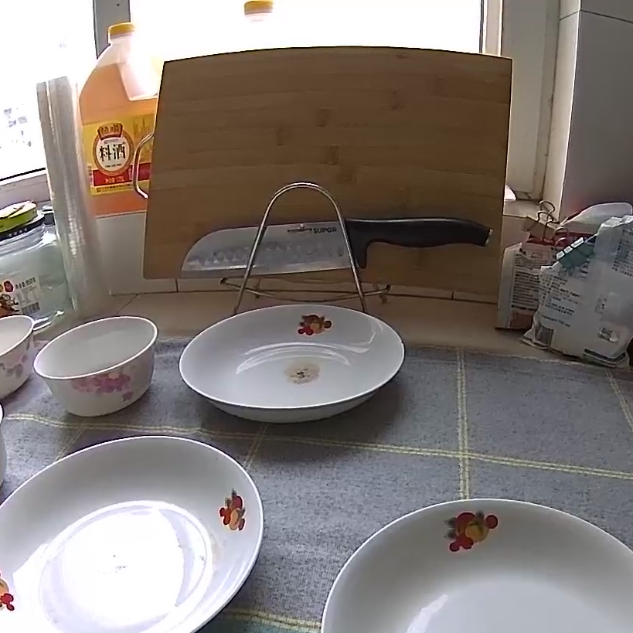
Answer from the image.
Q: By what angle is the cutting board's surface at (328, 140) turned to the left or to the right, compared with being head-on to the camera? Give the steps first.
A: Normal (right, down, forward): (-0.20, 0.02, -0.98)
Result: 11 degrees to the left.
